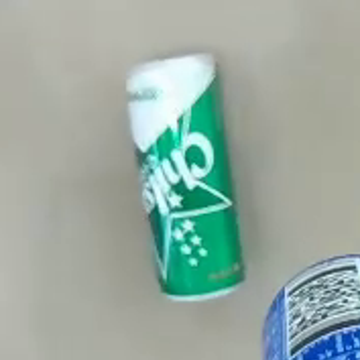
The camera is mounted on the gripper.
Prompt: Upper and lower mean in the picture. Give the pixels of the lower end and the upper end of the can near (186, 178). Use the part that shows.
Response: (206, 298) and (168, 58)

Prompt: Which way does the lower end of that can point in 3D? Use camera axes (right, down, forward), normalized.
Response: x=0.17, y=0.98, z=0.13

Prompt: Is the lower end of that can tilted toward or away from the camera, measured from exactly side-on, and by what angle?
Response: away by 8 degrees

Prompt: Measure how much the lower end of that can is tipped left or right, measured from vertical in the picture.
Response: right by 9 degrees

